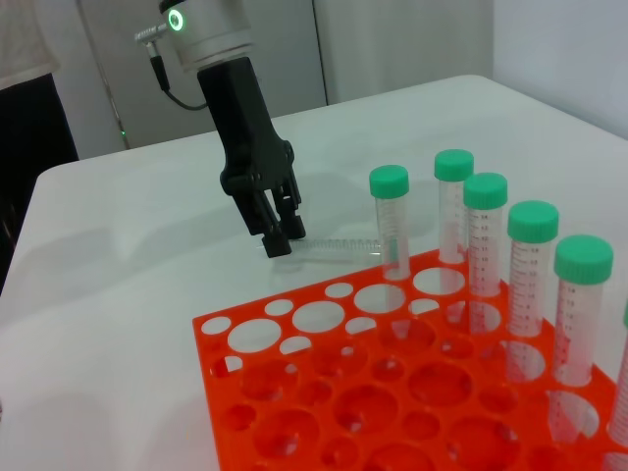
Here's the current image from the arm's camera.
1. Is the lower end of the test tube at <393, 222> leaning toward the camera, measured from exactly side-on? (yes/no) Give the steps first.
Ends: lower <398, 279>; upper <389, 165>
Axis, upper to lower (right, down, forward): x=0.14, y=0.79, z=0.59
Result: no
